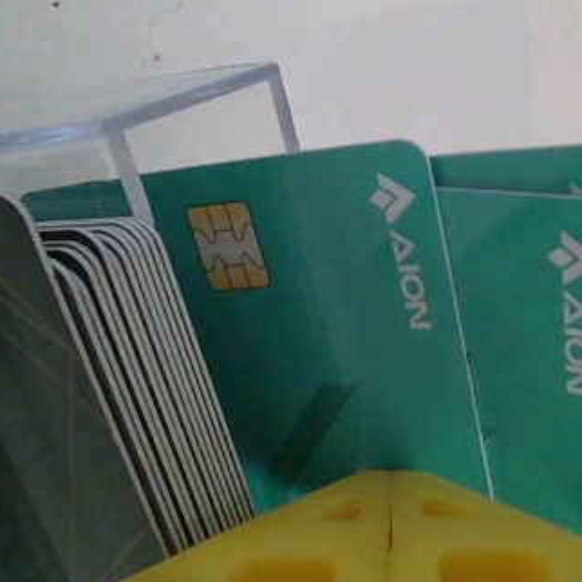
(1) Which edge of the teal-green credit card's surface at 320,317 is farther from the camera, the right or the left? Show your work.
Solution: Normal (right, down, forward): (-0.41, 0.43, -0.80)
Result: Left
